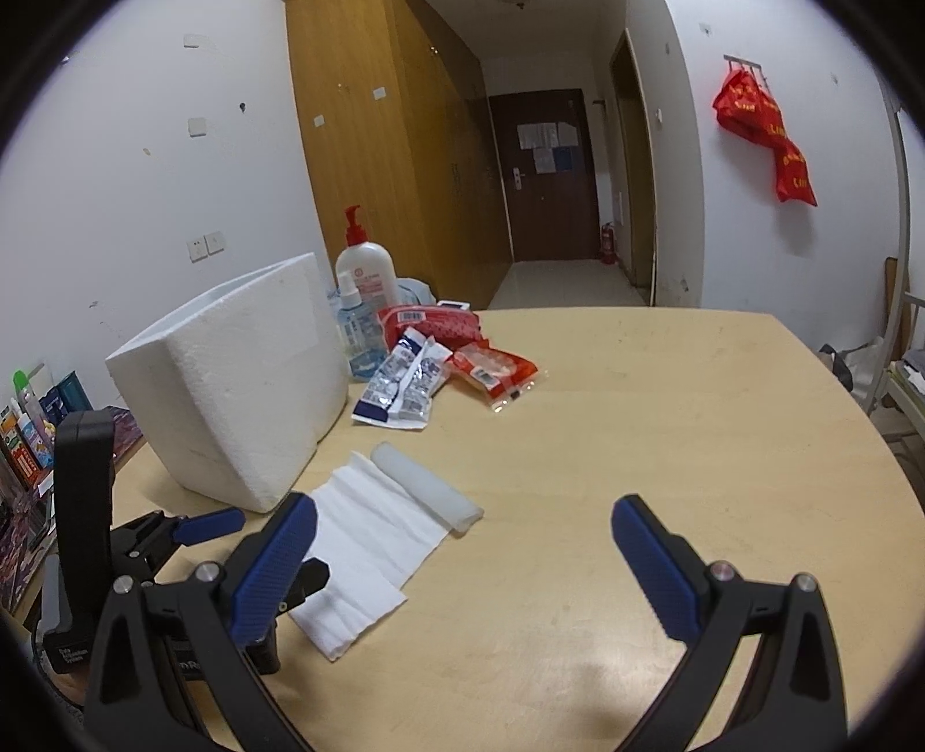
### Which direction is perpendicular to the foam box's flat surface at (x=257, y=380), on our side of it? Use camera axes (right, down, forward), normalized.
x=0.96, y=-0.02, z=-0.27

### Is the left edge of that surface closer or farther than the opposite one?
Closer

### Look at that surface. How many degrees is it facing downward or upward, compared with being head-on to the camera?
Up by 2 degrees

